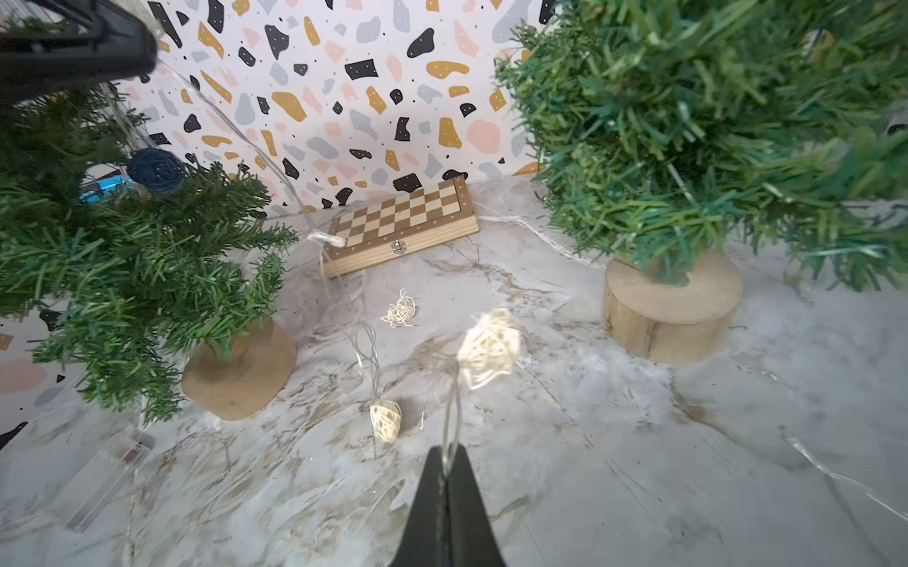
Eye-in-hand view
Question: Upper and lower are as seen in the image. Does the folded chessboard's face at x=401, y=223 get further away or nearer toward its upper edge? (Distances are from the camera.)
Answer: Further away

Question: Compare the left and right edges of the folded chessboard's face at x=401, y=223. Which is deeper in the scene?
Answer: Left

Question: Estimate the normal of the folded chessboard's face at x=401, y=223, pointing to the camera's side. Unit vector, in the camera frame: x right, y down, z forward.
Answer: (-0.26, -0.69, -0.67)

